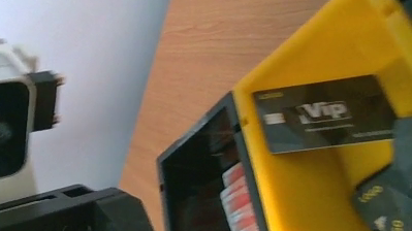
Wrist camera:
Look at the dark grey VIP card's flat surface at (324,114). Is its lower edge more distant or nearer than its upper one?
nearer
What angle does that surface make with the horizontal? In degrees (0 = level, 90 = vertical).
55°
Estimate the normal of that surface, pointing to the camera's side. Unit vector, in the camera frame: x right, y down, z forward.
[0.00, -0.54, -0.84]
